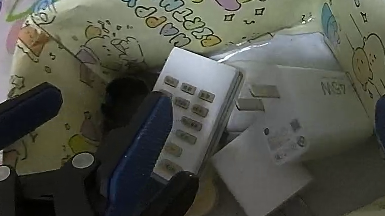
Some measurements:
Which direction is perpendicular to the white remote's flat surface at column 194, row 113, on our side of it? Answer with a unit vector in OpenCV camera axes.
[-0.37, -0.21, -0.90]
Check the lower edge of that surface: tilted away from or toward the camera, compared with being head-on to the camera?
Toward the camera
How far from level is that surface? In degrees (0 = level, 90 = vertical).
7 degrees
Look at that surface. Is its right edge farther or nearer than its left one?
Nearer
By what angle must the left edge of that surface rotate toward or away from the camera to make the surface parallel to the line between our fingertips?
Turn it 8 degrees toward the camera
